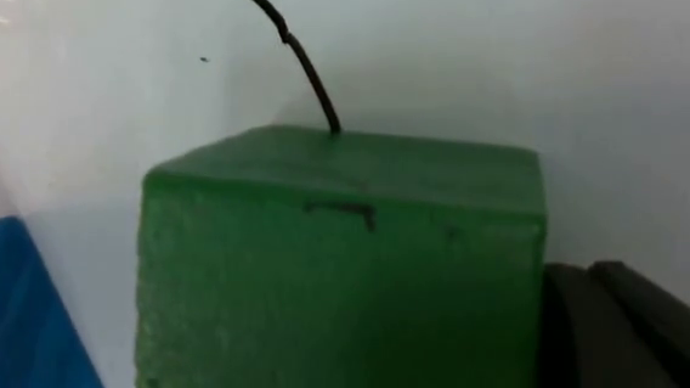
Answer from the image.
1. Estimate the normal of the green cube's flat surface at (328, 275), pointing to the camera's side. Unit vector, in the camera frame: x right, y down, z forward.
[-0.18, 0.20, -0.96]
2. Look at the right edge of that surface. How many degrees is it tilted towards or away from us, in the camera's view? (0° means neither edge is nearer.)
12 deg towards
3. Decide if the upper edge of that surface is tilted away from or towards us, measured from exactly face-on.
towards
